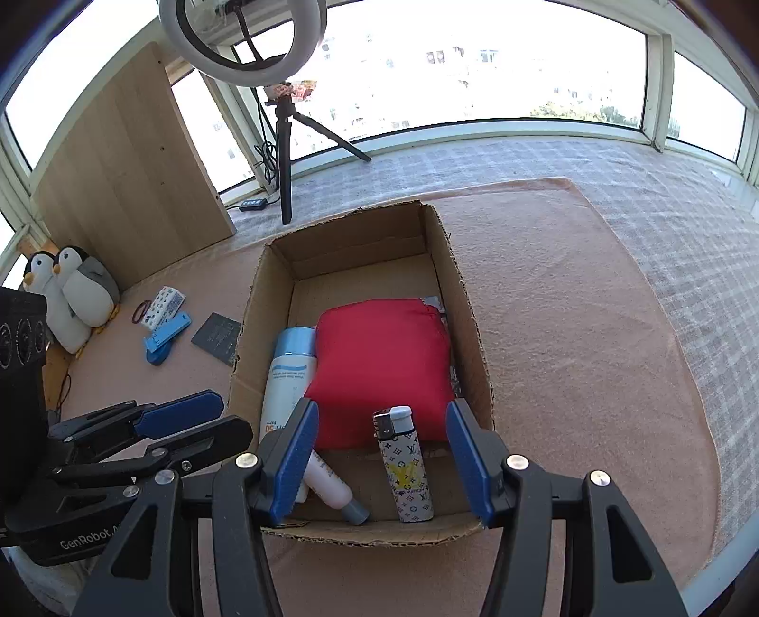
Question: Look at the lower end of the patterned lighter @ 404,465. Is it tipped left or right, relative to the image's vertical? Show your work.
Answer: Ends: lower 418,523; upper 390,407
Result: right

